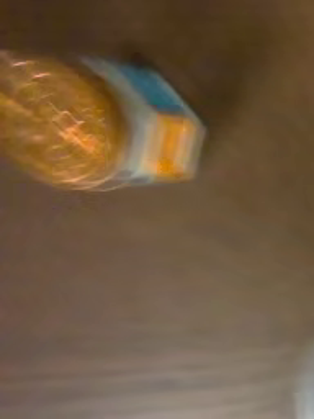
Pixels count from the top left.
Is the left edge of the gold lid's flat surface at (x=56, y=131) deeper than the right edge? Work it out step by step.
Normal (right, down, forward): x=-0.53, y=0.15, z=-0.83
Result: yes
